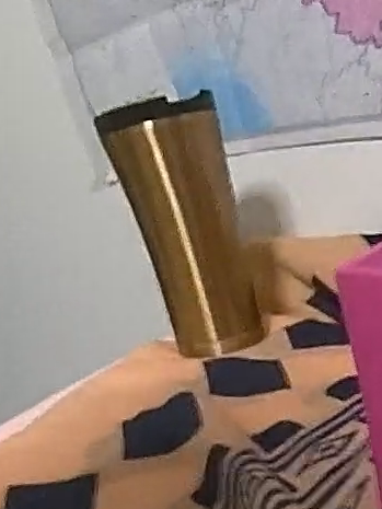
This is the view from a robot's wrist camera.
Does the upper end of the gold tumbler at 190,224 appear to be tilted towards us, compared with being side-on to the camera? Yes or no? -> yes
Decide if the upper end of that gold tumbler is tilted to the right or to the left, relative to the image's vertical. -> left
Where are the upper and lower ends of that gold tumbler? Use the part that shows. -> 154,98 and 222,353
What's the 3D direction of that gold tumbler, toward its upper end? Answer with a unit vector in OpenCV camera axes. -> (-0.22, -0.95, -0.21)
